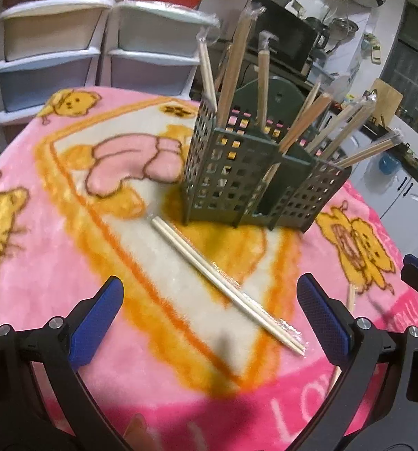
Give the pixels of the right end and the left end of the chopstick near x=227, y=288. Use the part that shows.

x=305, y=353 and x=152, y=218

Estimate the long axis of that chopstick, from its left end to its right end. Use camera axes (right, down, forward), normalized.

x=0.72, y=0.62, z=-0.30

